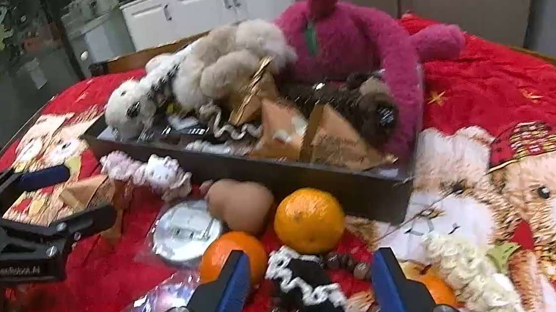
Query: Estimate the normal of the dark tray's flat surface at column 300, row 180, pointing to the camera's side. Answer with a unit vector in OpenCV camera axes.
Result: x=-0.38, y=0.62, z=-0.69
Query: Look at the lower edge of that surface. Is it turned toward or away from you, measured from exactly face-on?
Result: Away
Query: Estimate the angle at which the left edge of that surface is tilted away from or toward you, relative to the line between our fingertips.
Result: Away by 18°
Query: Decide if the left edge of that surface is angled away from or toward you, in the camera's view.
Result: Away
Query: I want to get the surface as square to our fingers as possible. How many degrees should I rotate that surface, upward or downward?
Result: Turn it up by 29°
